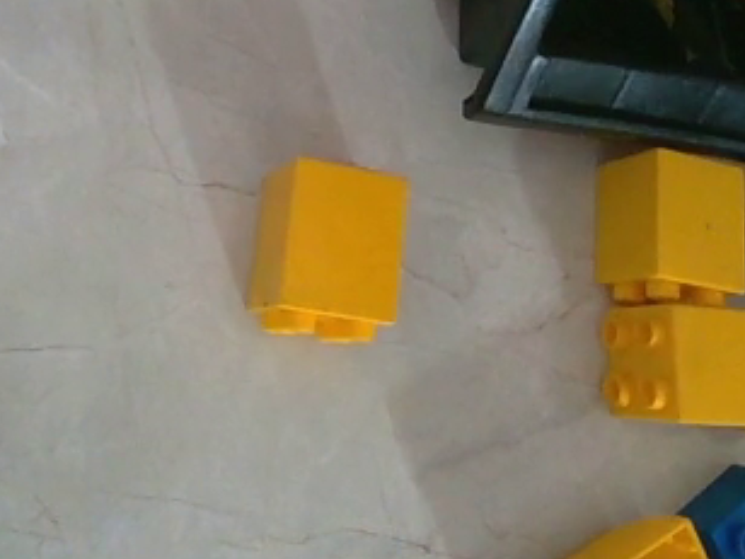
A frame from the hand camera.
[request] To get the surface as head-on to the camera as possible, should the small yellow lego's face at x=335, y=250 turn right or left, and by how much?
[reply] Turn it 19 degrees left
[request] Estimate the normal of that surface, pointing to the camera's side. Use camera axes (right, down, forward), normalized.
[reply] x=0.36, y=-0.07, z=-0.93
